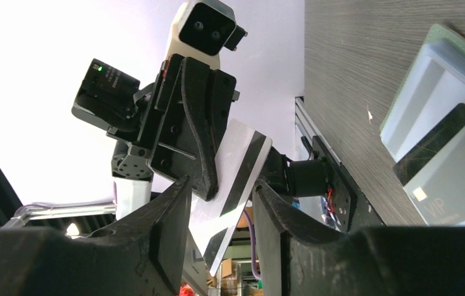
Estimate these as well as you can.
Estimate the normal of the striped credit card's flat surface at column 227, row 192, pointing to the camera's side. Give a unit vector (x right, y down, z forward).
x=-0.82, y=-0.25, z=-0.52
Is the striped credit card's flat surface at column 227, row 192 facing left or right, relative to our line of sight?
left
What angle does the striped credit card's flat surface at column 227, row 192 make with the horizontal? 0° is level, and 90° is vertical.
41 degrees
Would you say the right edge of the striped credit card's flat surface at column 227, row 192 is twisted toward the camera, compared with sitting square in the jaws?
yes
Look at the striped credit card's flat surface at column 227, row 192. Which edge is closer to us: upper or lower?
lower
